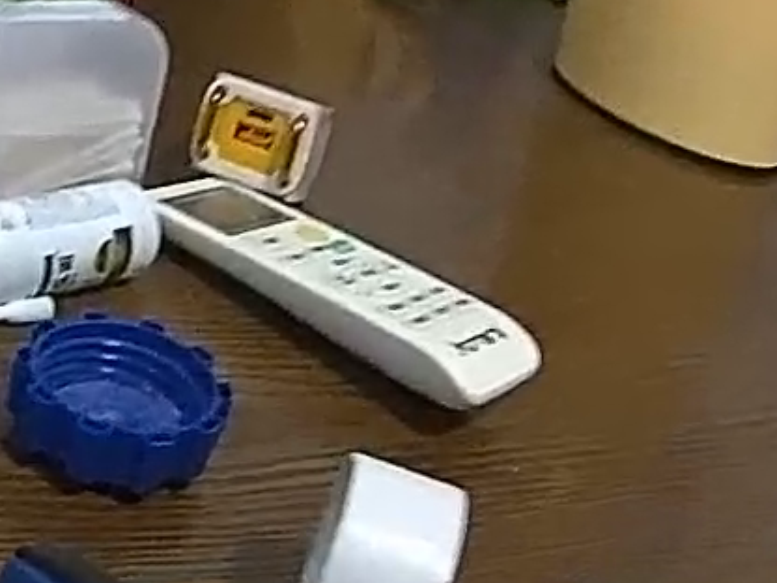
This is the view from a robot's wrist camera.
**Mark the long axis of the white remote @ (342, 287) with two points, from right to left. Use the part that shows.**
(525, 393) and (155, 185)

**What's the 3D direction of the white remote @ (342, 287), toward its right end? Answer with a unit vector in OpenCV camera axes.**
[0.79, 0.41, -0.45]

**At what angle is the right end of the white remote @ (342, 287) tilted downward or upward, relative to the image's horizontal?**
29° down.

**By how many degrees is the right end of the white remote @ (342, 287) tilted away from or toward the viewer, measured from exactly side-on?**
29° toward.

